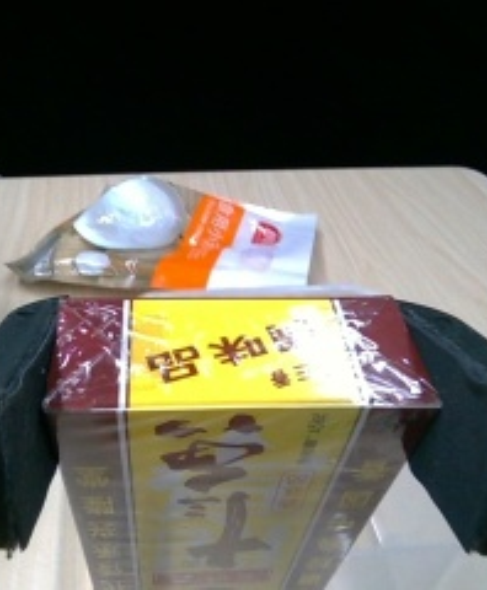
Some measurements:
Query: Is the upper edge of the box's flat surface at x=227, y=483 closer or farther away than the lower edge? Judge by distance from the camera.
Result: Closer.
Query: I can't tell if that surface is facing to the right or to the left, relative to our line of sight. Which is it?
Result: Right.
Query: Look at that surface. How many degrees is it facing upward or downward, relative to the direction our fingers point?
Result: 24° down.
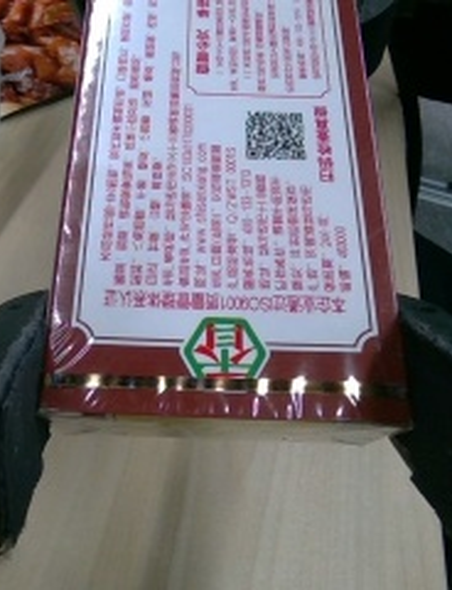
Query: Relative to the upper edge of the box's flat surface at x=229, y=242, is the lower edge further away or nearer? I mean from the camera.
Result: Nearer.
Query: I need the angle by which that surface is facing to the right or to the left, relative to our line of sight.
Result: 6° right.
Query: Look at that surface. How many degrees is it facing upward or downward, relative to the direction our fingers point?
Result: 40° up.
